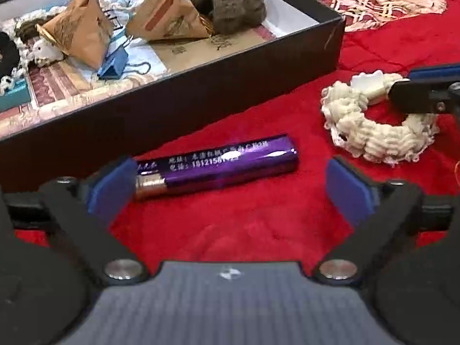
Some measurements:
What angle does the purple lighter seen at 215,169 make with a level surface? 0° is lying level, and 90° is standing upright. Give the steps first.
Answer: Ends: left 132,184; right 298,151
Axis, right to left (right, down, forward): [-0.97, 0.21, -0.14]
Up: [-0.01, -0.59, -0.81]
Result: 0 degrees
